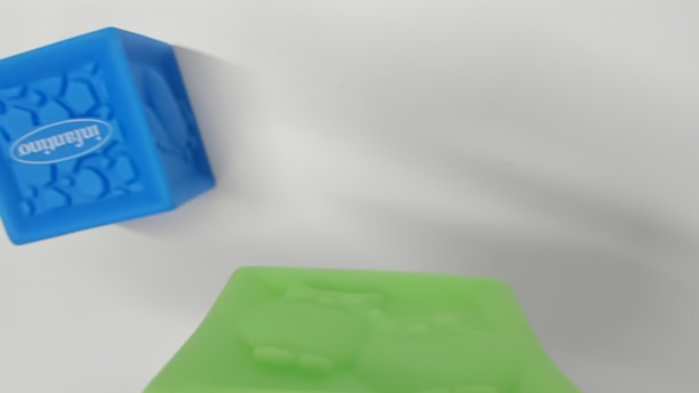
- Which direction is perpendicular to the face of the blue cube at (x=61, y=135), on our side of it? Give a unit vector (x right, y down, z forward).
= [-0.06, 0.12, -0.99]
